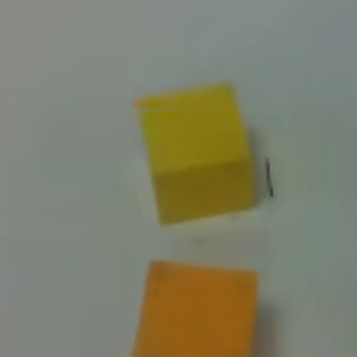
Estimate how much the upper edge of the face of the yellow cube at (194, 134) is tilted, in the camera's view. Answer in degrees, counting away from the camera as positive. 39
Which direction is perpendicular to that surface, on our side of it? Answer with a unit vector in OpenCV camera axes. (-0.07, -0.60, -0.80)
